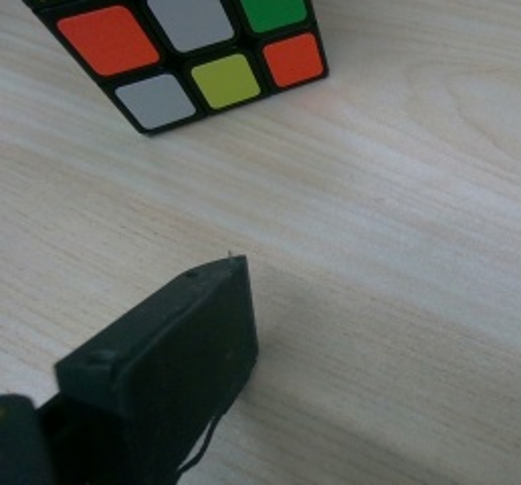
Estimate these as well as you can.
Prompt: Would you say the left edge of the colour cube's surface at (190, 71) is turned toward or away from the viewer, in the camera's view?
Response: toward

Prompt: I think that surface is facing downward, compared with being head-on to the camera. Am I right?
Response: yep

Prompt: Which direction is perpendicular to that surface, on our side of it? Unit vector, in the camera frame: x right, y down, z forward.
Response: [0.25, 0.79, -0.55]

